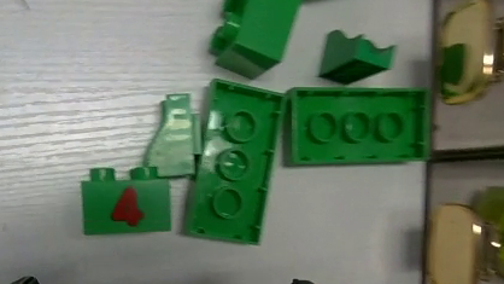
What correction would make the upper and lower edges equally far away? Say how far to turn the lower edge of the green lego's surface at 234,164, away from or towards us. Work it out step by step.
Normal (right, down, forward): [0.32, -0.10, -0.94]
Result: Turn it 3° away from us
